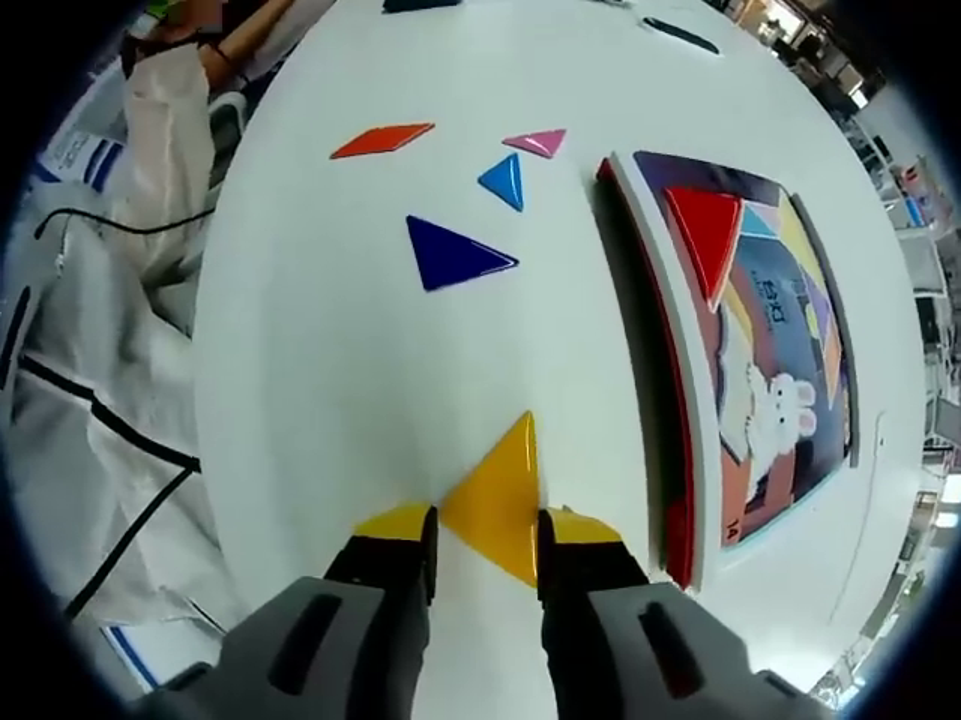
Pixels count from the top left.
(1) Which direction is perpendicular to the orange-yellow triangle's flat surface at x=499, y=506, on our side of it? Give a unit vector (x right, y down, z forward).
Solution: x=-0.03, y=-0.12, z=-0.99
